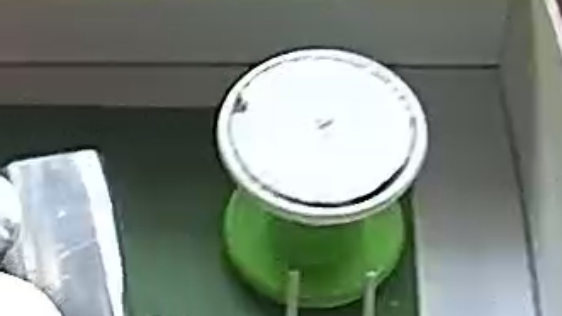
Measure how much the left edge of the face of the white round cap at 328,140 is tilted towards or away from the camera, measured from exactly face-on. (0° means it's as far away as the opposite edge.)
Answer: 3 degrees towards.
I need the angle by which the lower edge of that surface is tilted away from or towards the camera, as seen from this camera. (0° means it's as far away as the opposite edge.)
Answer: 38 degrees towards.
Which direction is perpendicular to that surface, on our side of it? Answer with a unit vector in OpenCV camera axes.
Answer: x=0.01, y=-0.60, z=-0.80
